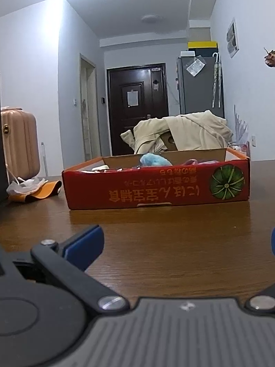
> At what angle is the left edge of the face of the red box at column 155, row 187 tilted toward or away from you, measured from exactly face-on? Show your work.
Normal (right, down, forward): (-0.18, 0.27, -0.95)
Result: Away by 7°.
